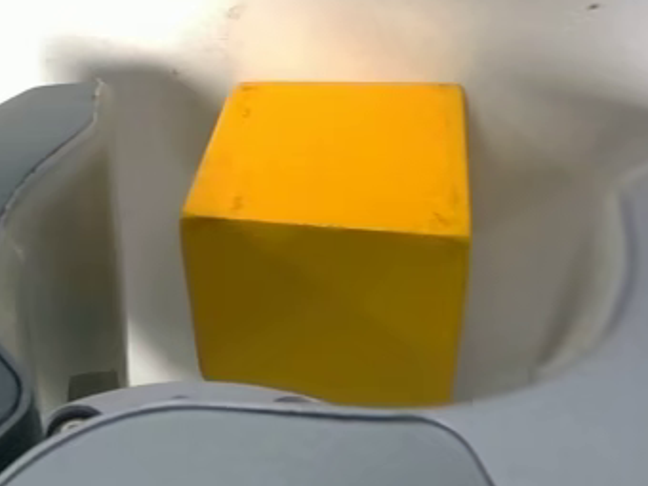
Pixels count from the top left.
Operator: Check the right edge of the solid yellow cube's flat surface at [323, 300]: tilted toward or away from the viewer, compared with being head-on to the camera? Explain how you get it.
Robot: Normal (right, down, forward): (-0.11, 0.63, -0.77)
Result: toward
